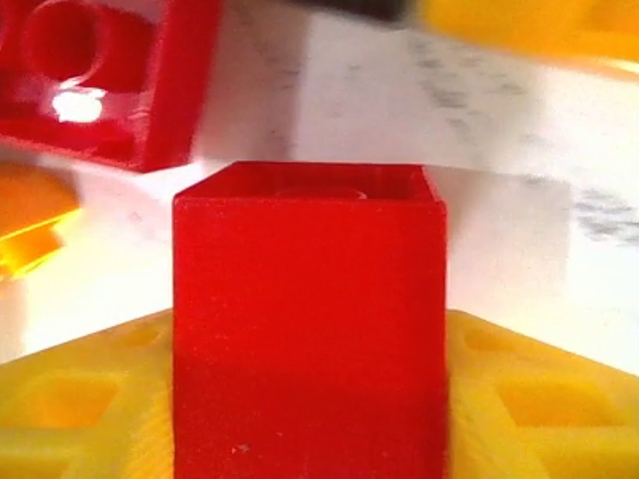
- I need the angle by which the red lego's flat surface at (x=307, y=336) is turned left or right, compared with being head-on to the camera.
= 4 degrees left
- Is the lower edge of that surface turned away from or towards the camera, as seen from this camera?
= Away from the camera
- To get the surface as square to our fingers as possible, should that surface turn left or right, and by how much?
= Turn it 3 degrees right
